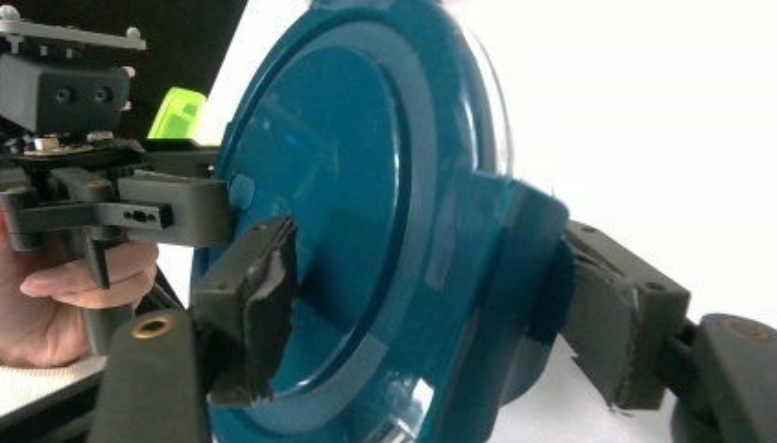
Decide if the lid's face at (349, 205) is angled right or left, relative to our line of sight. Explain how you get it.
Normal (right, down, forward): (-0.71, -0.20, -0.67)
Result: Left.
